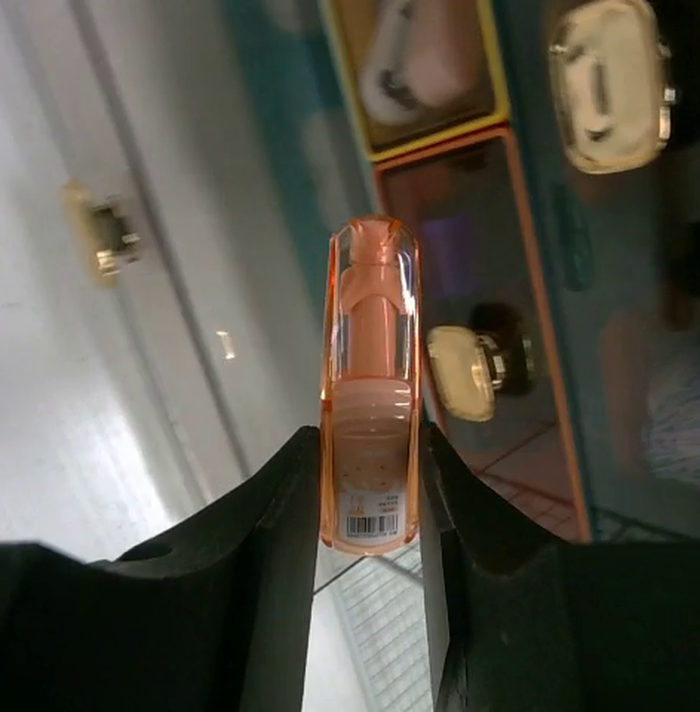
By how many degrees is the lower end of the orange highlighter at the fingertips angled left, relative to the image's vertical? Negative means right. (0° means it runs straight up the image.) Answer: 1
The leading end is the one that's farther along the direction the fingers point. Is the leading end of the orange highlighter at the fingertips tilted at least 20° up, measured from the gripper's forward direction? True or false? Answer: true
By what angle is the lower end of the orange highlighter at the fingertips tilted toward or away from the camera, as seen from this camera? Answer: 3° away
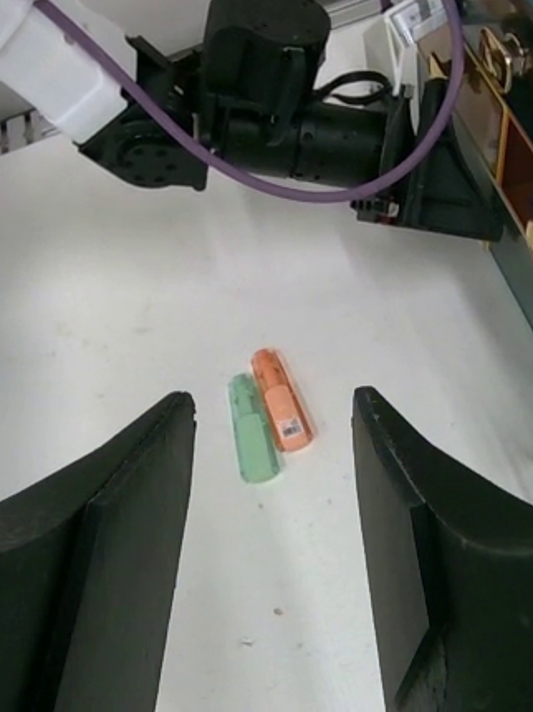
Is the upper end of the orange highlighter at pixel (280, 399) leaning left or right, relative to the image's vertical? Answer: left
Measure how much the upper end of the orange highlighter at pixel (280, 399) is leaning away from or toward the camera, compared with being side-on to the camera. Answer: 30° away
